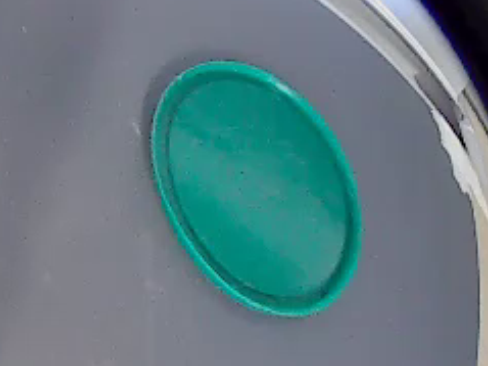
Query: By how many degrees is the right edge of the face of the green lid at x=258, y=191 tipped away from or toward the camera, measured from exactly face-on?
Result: 29° away
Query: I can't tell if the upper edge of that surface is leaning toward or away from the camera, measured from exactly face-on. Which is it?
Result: Away
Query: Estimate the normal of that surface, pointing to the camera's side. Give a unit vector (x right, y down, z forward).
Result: x=0.44, y=-0.31, z=-0.84
